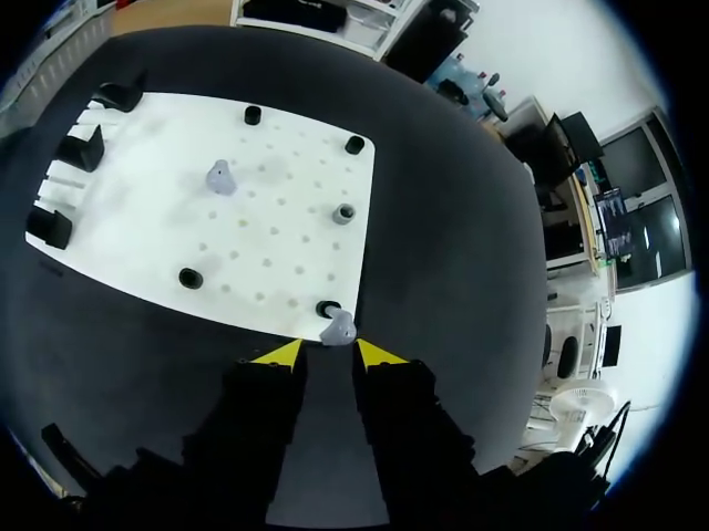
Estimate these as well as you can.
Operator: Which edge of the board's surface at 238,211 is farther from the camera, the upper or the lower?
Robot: upper
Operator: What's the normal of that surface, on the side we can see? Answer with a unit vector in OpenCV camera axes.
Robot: [0.42, -0.16, -0.89]
